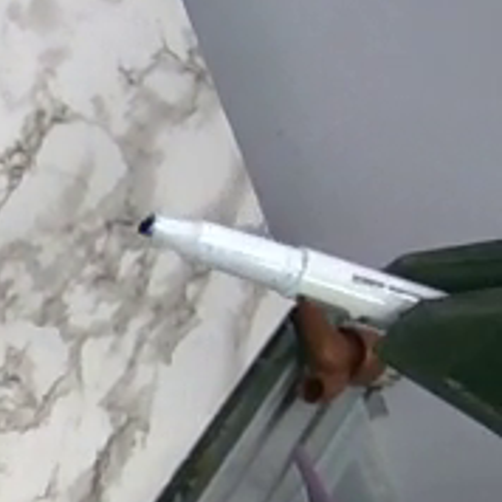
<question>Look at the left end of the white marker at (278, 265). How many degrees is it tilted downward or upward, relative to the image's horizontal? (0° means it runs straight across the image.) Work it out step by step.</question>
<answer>Ends: left (141, 221); right (430, 314)
Result: 18° up</answer>
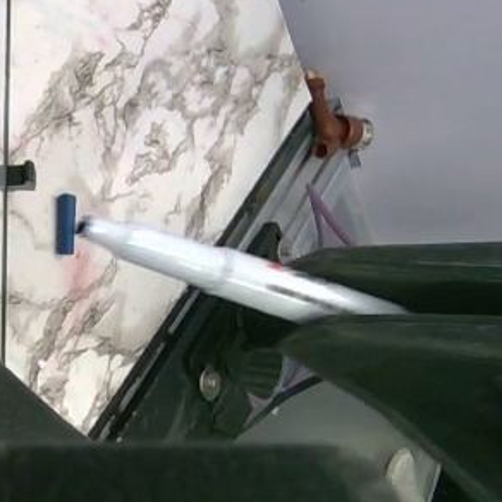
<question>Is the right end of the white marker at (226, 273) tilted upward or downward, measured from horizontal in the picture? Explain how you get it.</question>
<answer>Ends: right (401, 326); left (78, 227)
Result: Down</answer>
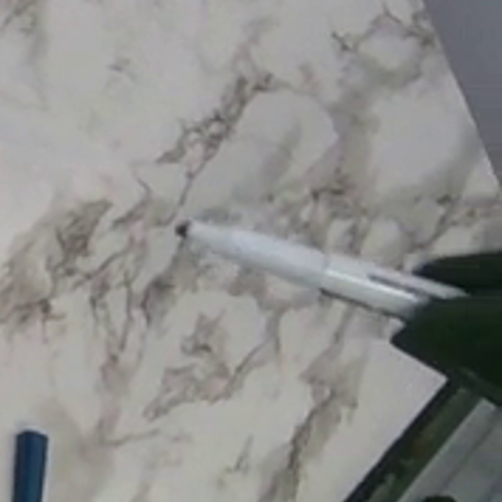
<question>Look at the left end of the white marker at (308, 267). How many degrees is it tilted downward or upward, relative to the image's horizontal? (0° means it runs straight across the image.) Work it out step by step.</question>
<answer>Ends: left (178, 227); right (452, 311)
Result: 17° up</answer>
